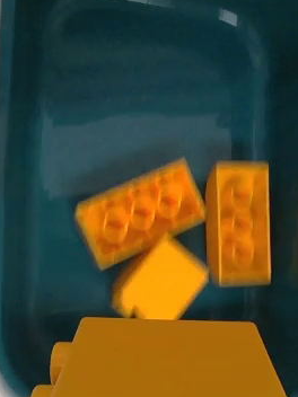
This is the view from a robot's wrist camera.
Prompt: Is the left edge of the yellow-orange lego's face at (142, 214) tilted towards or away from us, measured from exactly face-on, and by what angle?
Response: 12 degrees towards us

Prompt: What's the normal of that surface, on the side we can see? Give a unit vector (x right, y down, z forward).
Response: (0.22, -0.05, -0.97)

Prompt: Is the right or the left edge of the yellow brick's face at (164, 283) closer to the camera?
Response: The left edge

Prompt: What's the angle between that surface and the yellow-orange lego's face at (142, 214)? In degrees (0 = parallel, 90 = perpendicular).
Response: 5 degrees

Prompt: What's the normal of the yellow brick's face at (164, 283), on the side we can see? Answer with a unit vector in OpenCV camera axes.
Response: (0.24, -0.13, -0.96)

